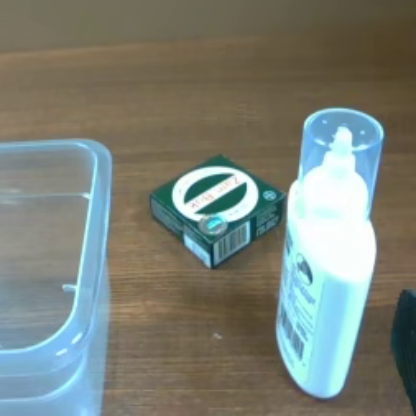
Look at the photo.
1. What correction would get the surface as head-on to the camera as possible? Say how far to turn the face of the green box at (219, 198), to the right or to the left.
turn it 1° right
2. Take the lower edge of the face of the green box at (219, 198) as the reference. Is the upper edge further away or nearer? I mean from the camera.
further away
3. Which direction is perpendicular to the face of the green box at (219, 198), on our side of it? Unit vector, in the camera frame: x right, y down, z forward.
x=-0.03, y=-0.73, z=-0.68
